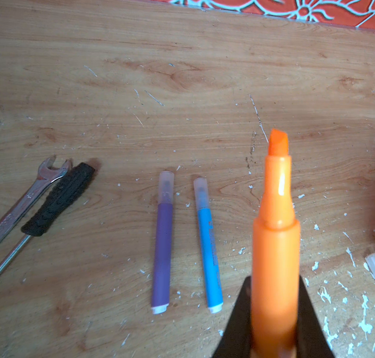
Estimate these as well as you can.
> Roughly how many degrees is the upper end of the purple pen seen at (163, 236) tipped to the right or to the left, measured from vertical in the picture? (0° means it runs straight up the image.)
Right by 3 degrees
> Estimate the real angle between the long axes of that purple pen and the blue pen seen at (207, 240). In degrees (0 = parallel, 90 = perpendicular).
6 degrees
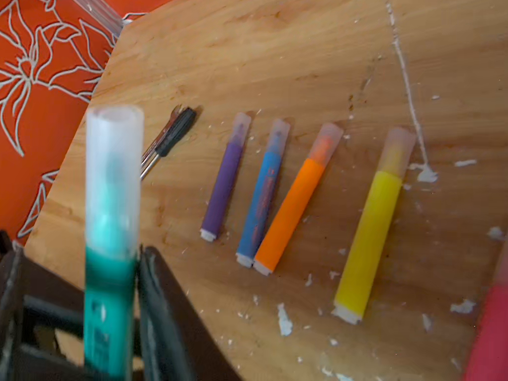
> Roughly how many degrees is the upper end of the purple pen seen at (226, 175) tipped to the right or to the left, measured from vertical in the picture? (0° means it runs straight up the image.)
Right by 16 degrees
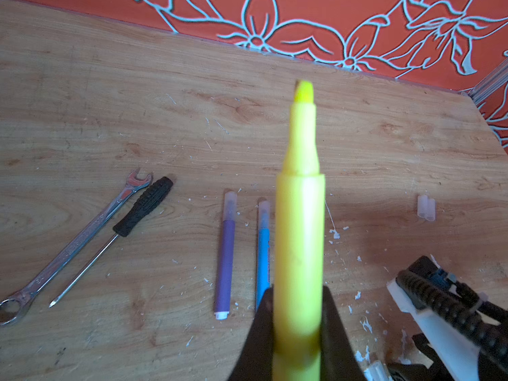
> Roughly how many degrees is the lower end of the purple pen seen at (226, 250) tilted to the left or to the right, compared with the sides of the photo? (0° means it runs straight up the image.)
Left by 4 degrees
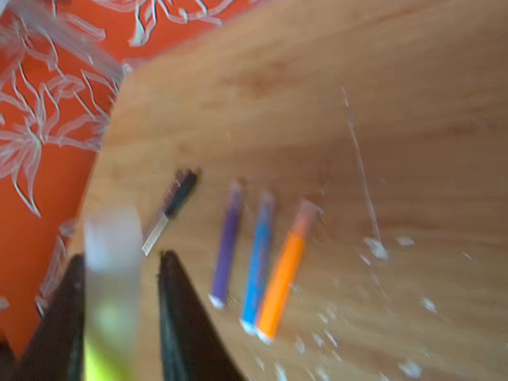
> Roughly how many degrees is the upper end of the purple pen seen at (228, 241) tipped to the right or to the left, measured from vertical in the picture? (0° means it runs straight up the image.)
Right by 10 degrees
